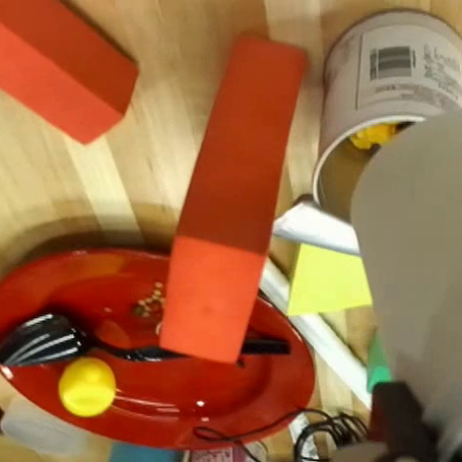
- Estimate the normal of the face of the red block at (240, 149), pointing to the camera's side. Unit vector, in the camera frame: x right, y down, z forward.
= (0.09, -0.71, -0.69)
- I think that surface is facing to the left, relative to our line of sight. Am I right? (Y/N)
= N
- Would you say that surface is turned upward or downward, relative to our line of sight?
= upward
